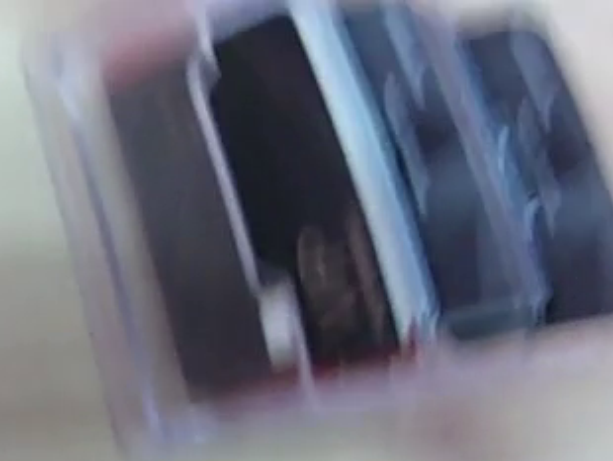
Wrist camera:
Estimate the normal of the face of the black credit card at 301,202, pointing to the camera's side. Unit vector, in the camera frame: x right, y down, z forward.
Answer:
(-0.37, -0.12, -0.92)
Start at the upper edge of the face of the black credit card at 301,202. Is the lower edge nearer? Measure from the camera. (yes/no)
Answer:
Yes
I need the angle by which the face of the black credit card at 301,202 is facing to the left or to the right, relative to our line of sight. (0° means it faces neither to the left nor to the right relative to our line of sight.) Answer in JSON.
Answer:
{"direction": "left", "degrees": 22}
